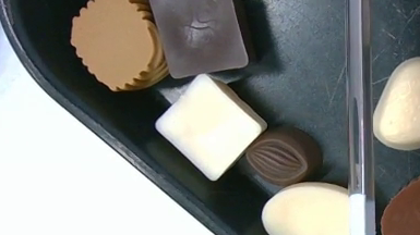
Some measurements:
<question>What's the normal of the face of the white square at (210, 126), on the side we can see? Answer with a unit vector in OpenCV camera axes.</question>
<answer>x=-0.42, y=0.08, z=-0.90</answer>
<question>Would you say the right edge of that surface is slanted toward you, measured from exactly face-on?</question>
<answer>Yep.</answer>
